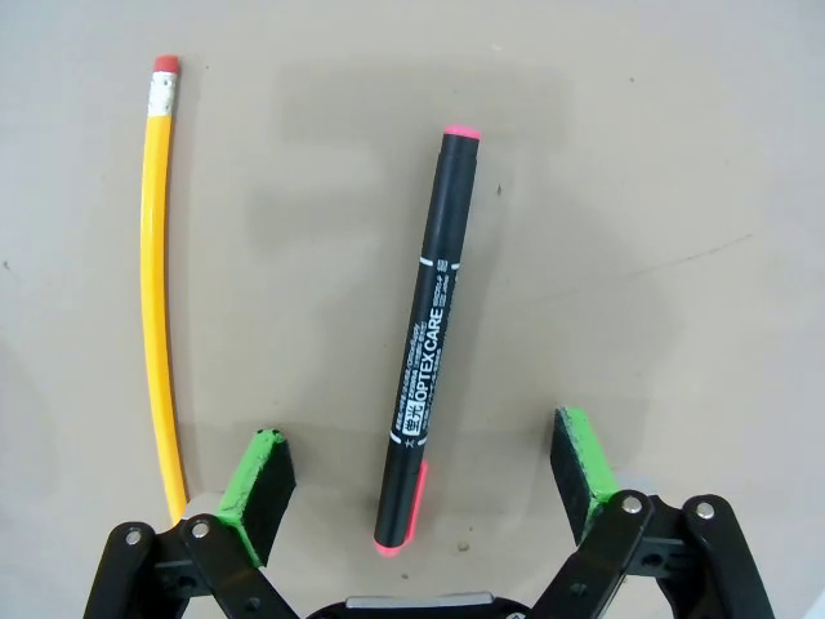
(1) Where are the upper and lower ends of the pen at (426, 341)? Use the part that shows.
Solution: (461, 126) and (388, 556)
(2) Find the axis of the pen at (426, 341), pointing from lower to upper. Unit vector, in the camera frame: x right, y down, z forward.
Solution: (0.15, -0.95, -0.28)
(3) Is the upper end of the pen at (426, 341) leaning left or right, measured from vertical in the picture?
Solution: right
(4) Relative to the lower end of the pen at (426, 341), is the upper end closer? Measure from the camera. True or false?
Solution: true
